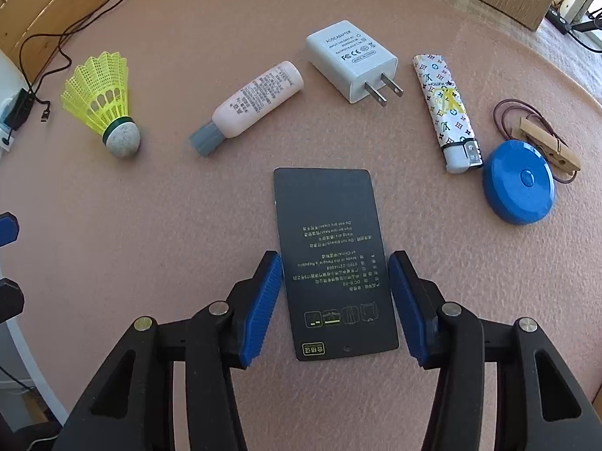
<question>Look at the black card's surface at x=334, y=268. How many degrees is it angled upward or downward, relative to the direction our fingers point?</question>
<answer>Up by 33 degrees.</answer>
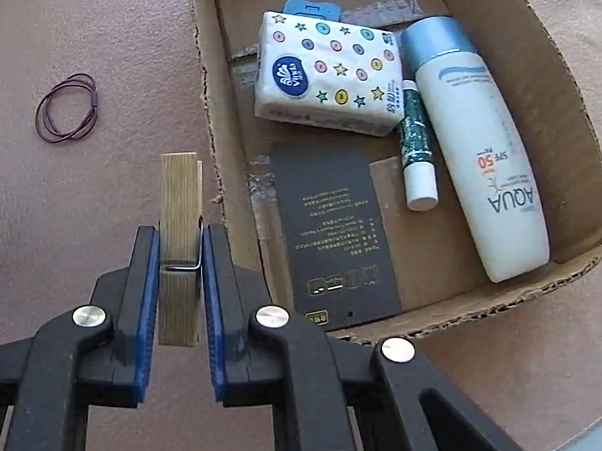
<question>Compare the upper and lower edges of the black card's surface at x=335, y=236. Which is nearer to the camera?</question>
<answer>Lower.</answer>
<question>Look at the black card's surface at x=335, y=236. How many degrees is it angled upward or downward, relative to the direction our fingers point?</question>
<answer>Up by 40 degrees.</answer>
